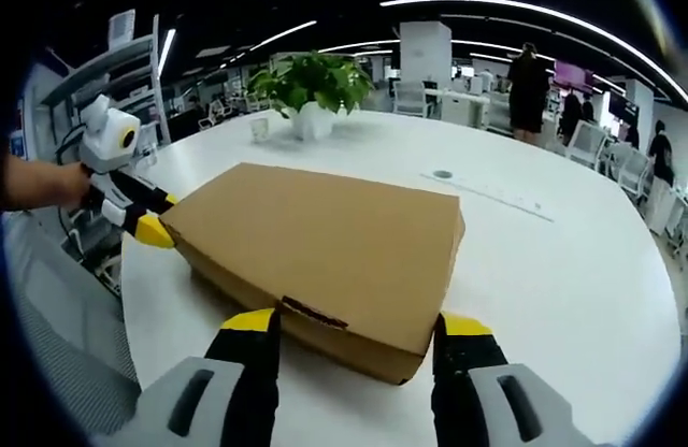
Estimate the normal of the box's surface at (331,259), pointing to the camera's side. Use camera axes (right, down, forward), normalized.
x=-0.10, y=-0.78, z=-0.62
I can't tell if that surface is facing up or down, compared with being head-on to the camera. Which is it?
Up.
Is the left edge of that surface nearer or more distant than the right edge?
More distant.
